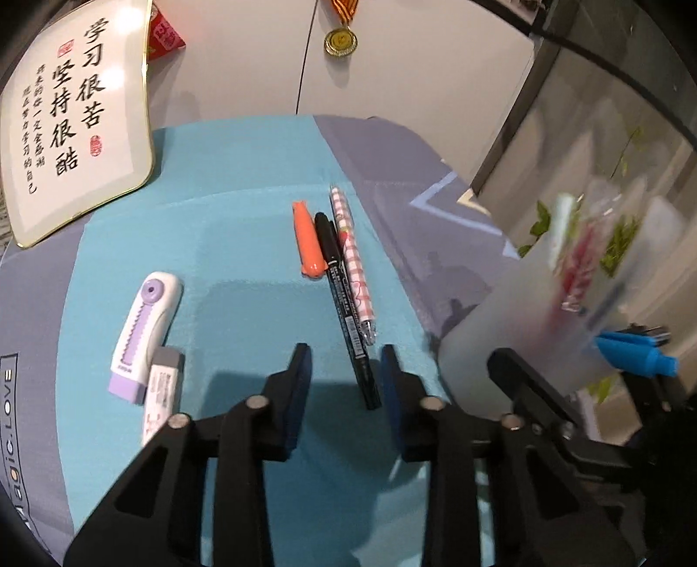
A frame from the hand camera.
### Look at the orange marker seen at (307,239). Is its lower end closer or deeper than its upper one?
closer

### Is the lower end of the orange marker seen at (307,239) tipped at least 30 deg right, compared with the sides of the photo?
no

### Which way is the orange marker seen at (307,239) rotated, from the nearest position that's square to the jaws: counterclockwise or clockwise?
counterclockwise

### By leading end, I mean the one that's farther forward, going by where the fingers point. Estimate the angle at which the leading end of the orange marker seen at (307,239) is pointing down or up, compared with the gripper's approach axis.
up by 45 deg

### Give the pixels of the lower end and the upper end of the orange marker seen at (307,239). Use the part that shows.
(317,278) and (298,200)

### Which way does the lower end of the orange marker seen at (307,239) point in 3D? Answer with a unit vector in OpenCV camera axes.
x=0.27, y=0.84, z=-0.48

